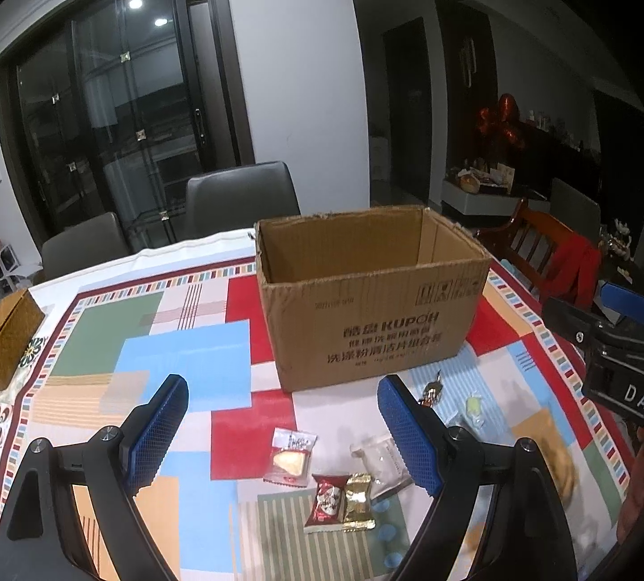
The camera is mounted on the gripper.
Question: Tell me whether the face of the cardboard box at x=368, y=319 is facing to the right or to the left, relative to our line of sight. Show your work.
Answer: Normal (right, down, forward): [0.20, 0.58, -0.79]
Result: Right.

